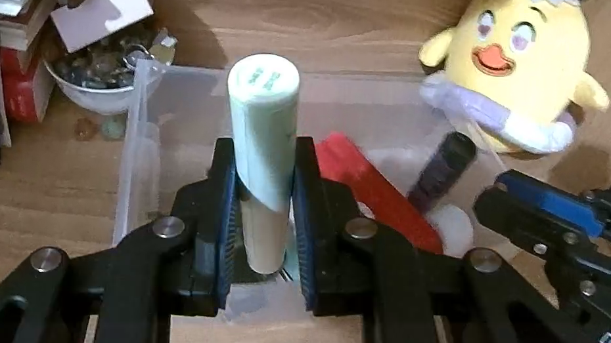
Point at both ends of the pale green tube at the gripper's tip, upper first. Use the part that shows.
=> (262, 54) and (268, 275)
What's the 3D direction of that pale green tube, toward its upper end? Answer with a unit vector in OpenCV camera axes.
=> [0.05, -0.64, -0.77]
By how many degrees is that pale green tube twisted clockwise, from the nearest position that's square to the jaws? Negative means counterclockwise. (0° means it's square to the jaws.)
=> -2
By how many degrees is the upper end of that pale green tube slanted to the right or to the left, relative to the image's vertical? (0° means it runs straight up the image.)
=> 2 deg to the left
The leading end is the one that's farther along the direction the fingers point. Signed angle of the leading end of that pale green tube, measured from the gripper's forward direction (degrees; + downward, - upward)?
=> 73
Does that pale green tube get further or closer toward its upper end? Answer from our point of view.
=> closer
